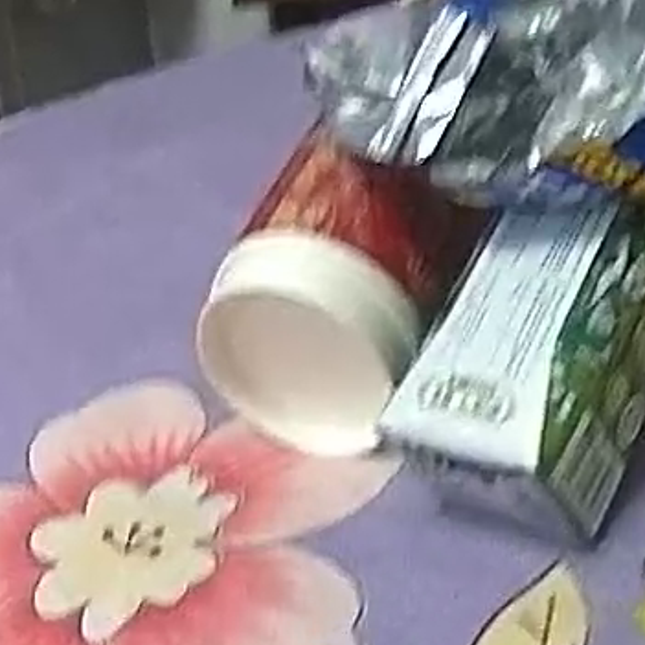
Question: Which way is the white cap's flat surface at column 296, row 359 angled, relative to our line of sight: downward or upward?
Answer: Down.

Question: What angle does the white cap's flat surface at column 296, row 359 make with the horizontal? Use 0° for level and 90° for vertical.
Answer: 79 degrees.

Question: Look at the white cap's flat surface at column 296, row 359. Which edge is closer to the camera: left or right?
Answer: Right.

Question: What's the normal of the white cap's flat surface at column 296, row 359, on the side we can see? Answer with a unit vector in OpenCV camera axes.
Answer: (-0.41, 0.68, -0.61)

